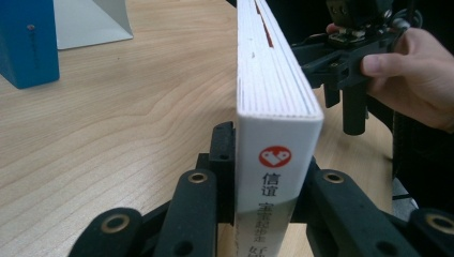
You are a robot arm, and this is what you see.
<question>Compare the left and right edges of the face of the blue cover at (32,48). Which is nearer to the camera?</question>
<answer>Left</answer>
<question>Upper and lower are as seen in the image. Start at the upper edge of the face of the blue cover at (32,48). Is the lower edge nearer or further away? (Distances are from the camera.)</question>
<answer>Further away</answer>
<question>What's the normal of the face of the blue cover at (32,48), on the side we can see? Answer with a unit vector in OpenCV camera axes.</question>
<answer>[0.73, 0.67, -0.17]</answer>
